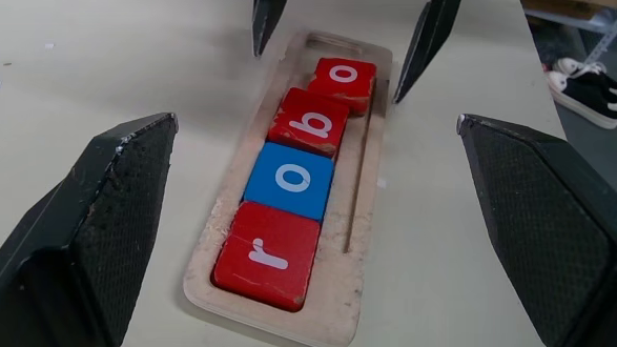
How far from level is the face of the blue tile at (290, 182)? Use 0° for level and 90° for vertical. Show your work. Normal (right, down, forward): [0.18, -0.62, -0.77]
Up: [0.18, -0.59, -0.79]
Result: 2°.
